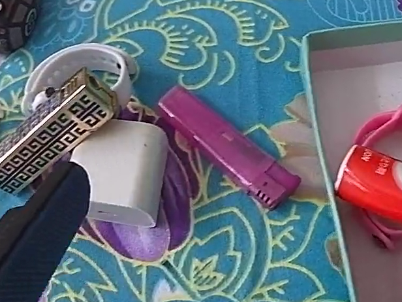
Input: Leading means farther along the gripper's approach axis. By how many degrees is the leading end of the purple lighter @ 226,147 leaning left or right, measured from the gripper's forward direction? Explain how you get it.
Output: Ends: left 166,91; right 287,200
Axis, right to left (right, down, forward): [-0.64, -0.62, 0.45]
Fingers: [0.11, -0.50, 0.86]
Result: 48° left
